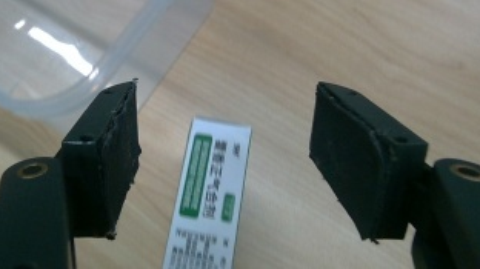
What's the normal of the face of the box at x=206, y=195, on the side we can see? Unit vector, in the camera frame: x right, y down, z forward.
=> x=0.15, y=-0.28, z=-0.95
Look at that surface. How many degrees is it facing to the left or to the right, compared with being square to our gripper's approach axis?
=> to the right by 1°
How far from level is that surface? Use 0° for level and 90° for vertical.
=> 2°
